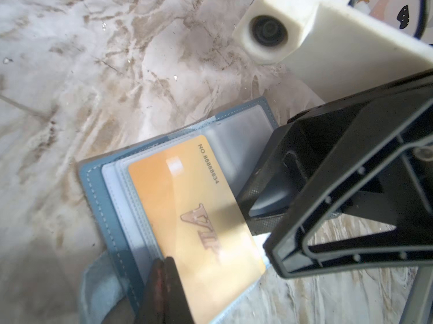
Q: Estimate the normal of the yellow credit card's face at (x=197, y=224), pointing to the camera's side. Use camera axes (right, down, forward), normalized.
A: x=0.56, y=-0.28, z=-0.78
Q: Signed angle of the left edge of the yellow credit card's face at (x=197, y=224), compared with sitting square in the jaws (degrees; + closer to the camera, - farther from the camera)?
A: 20
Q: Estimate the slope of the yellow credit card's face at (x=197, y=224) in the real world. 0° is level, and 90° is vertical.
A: 6°
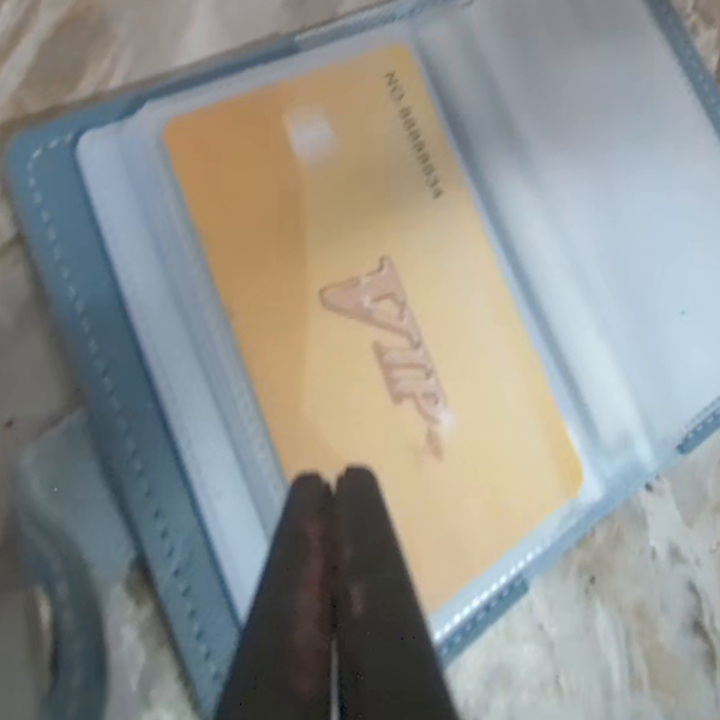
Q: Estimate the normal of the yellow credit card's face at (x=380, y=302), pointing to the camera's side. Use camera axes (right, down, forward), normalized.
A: x=0.46, y=-0.02, z=-0.89
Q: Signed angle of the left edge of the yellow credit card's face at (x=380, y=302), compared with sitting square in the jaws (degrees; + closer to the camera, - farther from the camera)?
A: 26
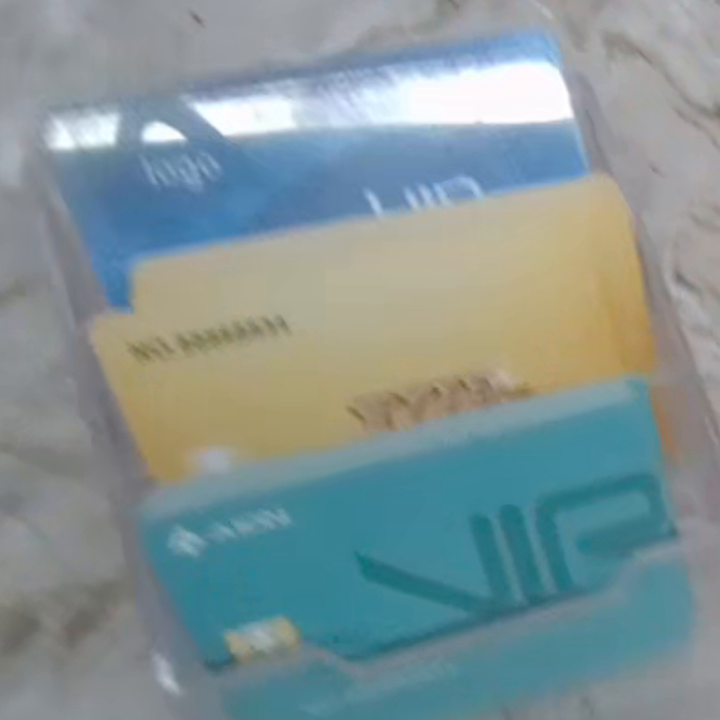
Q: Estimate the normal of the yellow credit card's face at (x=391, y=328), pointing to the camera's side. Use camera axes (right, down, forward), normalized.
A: x=-0.03, y=-0.06, z=-1.00
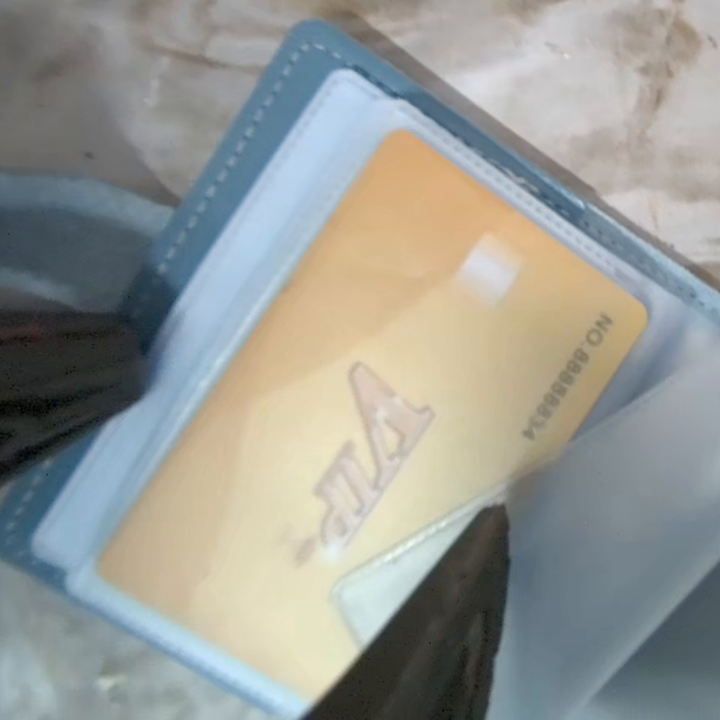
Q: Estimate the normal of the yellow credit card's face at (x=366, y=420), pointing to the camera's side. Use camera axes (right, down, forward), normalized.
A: x=-0.43, y=0.22, z=-0.87
